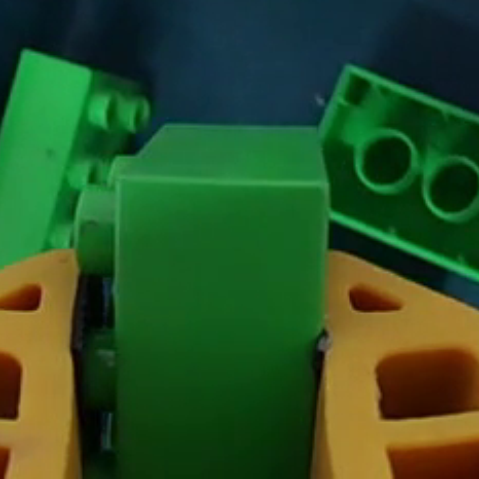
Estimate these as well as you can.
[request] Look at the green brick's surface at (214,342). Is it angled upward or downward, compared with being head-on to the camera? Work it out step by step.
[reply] Normal (right, down, forward): x=0.00, y=0.30, z=-0.95
Result: downward
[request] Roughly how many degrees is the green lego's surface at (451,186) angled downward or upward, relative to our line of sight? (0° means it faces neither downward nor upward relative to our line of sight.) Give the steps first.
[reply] Normal (right, down, forward): x=-0.34, y=0.11, z=-0.93
Result: 4° downward
